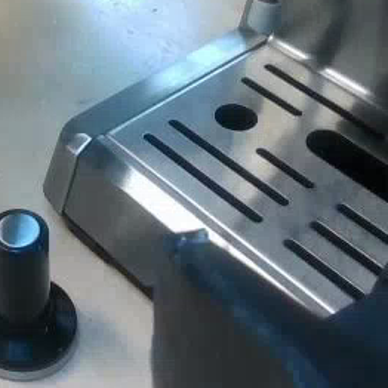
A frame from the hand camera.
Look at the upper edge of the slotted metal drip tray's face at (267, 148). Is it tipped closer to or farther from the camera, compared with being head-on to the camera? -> Farther from the camera
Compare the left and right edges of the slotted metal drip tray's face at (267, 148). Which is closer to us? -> The left edge
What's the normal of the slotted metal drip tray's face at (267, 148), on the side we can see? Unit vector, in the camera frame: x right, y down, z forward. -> (0.13, -0.68, -0.72)
